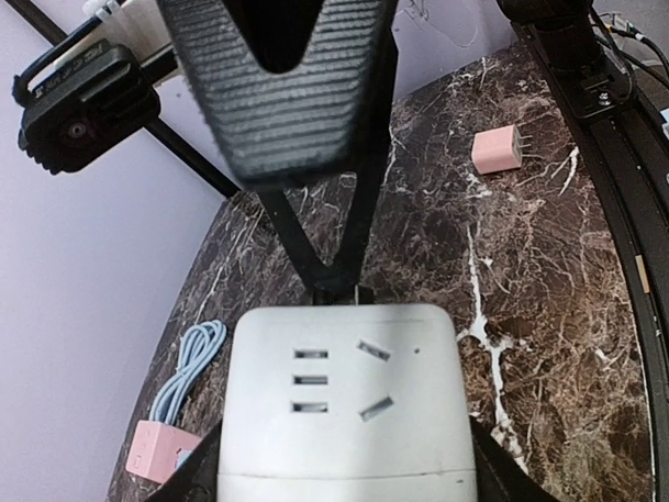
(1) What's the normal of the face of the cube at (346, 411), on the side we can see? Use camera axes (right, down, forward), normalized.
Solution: (-0.05, -0.61, -0.79)
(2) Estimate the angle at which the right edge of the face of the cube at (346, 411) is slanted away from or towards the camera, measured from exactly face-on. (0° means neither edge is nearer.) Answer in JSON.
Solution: {"direction": "towards", "degrees": 1}
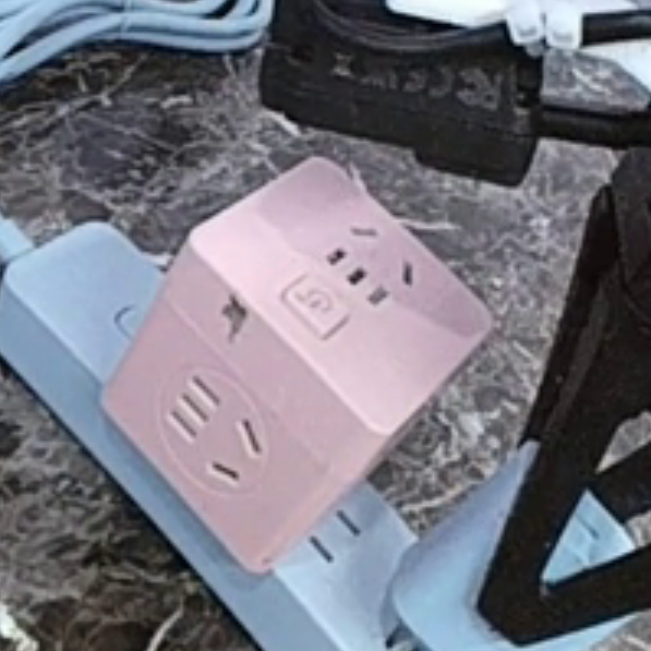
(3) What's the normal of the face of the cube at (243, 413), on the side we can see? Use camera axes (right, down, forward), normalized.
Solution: (-0.50, 0.37, -0.78)
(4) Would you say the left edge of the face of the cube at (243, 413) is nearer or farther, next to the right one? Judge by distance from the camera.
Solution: Farther
